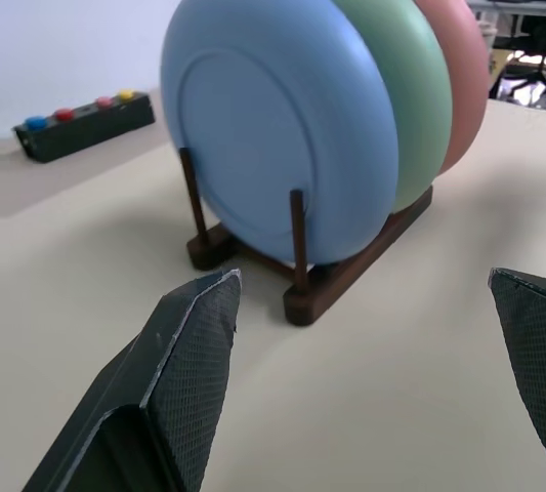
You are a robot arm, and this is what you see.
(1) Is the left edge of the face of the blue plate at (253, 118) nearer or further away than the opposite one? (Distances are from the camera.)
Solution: further away
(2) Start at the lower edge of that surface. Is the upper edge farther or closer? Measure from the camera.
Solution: closer
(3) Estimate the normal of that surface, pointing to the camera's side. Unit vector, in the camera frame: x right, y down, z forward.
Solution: x=-0.62, y=0.53, z=-0.58
